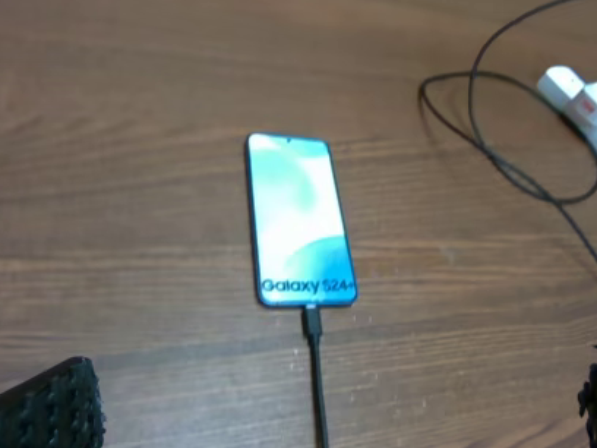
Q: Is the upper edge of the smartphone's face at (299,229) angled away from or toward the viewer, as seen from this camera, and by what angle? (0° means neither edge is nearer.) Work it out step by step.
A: Normal (right, down, forward): (0.27, -0.53, -0.81)
Result: 33 degrees away from the viewer
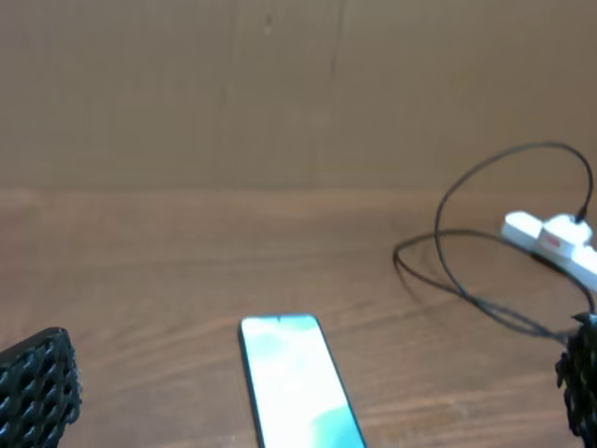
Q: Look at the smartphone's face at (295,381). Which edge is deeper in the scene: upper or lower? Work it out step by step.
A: Normal (right, down, forward): (0.16, -0.83, -0.53)
Result: the upper edge
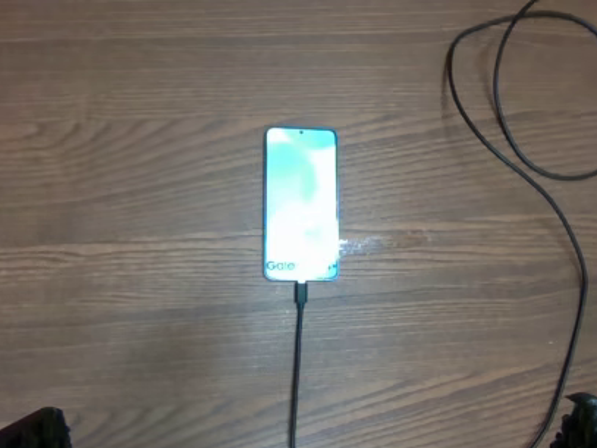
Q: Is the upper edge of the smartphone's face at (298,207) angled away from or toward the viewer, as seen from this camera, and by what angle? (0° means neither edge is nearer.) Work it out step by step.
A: Normal (right, down, forward): (0.12, -0.19, -0.98)
Result: 13 degrees away from the viewer
